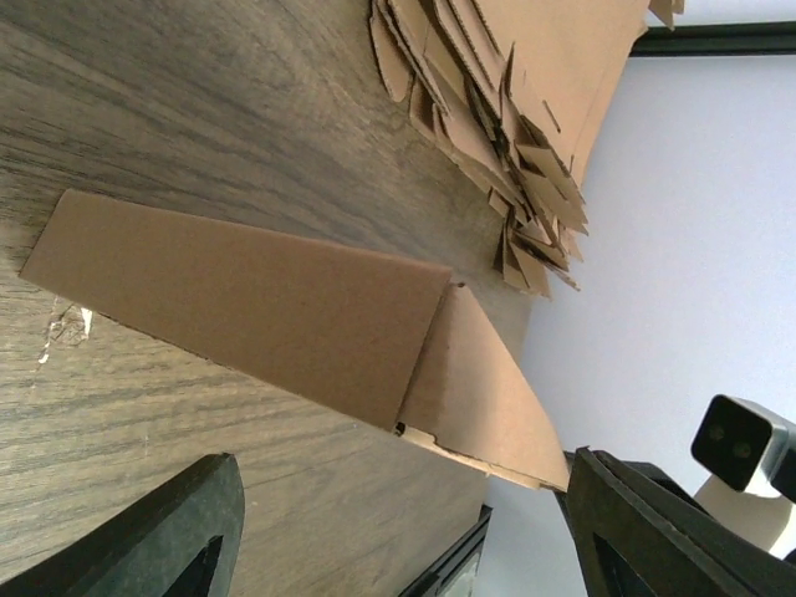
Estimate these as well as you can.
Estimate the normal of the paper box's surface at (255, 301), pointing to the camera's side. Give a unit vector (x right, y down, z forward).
x=-0.37, y=-0.31, z=-0.88
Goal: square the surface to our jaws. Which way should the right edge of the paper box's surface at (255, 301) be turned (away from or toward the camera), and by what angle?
Turn it 21° away from the camera
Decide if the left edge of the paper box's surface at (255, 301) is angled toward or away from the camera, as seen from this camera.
Away
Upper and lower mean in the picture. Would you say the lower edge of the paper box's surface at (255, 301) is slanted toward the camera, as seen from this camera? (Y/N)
Y
